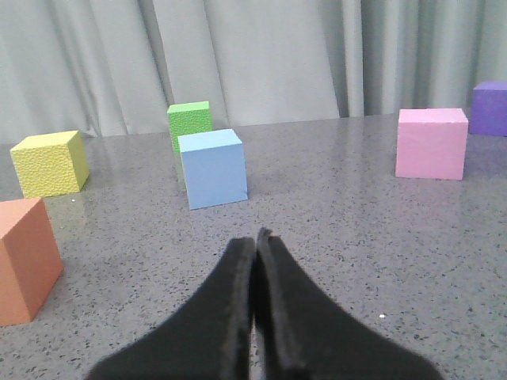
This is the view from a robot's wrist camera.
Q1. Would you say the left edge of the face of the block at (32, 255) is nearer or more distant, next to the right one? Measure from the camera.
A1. Nearer.

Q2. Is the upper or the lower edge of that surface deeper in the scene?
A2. The upper edge.

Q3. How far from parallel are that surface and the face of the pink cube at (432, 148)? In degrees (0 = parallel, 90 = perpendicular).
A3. 63 degrees.

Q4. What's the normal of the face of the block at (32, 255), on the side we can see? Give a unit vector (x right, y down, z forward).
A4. (0.99, -0.12, 0.07)

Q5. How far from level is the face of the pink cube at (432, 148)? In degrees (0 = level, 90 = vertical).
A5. 90 degrees.

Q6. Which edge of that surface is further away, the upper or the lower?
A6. The lower edge.

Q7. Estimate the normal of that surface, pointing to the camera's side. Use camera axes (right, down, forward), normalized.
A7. (-0.36, 0.40, -0.84)

